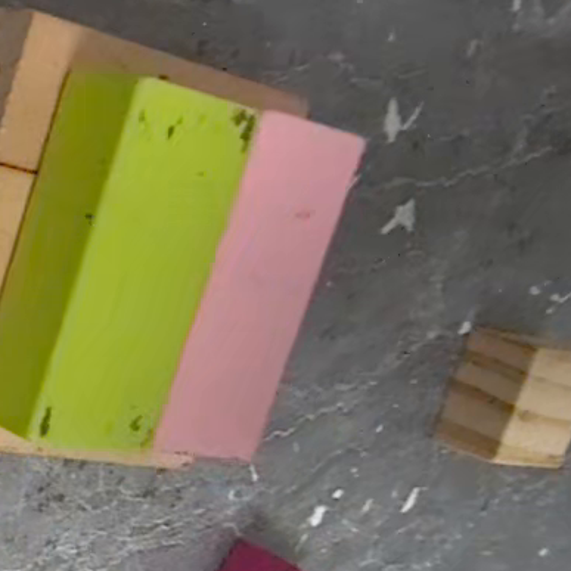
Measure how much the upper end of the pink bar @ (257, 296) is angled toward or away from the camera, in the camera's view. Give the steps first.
Ends: upper (315, 118); lower (202, 465)
Axis, lower to upper (right, down, forward): [0.28, -0.96, -0.05]
Result: 4 deg toward
